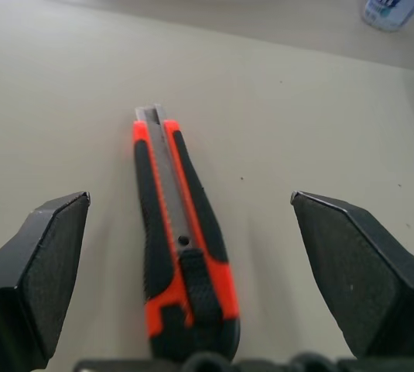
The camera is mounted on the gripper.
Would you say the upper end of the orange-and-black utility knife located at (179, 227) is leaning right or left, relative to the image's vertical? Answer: left
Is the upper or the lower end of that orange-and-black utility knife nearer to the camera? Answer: lower
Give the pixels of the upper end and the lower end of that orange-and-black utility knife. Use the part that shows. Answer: (154, 105) and (206, 363)
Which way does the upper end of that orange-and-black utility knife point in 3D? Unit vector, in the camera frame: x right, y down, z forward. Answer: x=-0.23, y=-0.79, z=0.57
